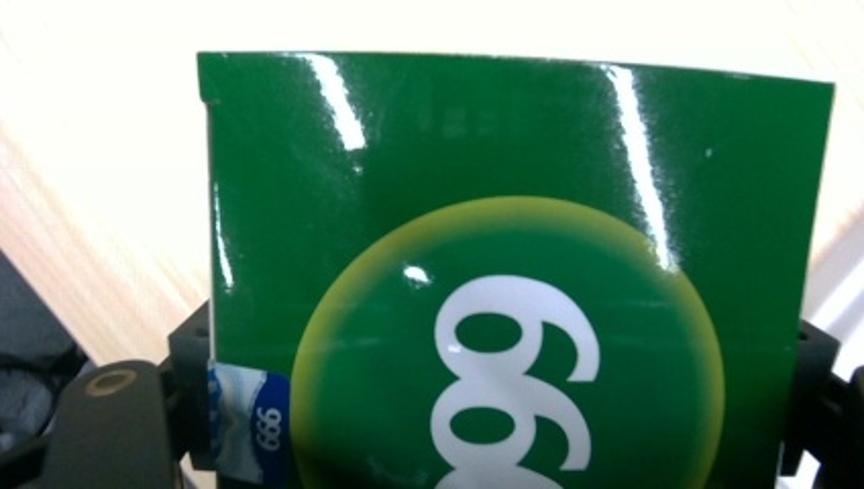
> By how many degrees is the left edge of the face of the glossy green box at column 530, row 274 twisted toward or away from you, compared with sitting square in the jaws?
1 degree away from me
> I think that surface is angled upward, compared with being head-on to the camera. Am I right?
no
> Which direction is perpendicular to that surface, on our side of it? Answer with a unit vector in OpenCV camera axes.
x=-0.01, y=0.17, z=-0.99
